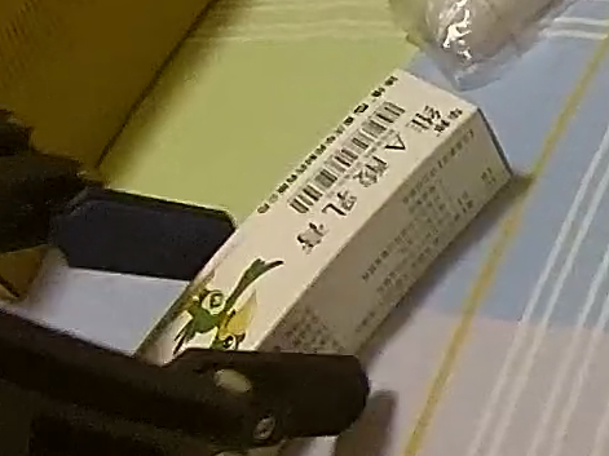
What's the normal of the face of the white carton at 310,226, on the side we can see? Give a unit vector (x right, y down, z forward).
[-0.45, -0.64, -0.63]
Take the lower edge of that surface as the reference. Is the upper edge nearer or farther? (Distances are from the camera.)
farther
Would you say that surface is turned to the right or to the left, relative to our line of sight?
to the left
